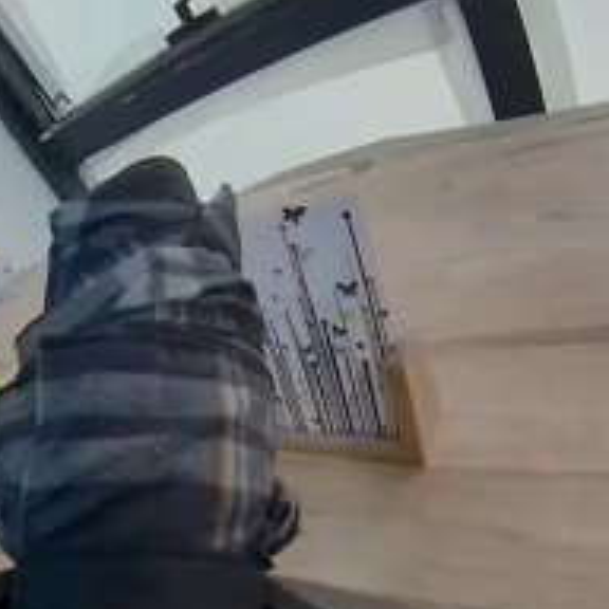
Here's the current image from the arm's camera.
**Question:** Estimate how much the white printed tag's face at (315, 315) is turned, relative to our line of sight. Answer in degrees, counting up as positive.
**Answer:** -29

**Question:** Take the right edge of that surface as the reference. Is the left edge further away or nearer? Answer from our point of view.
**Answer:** Further away

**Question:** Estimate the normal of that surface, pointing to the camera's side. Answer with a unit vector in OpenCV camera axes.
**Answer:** [-0.38, 0.44, -0.82]

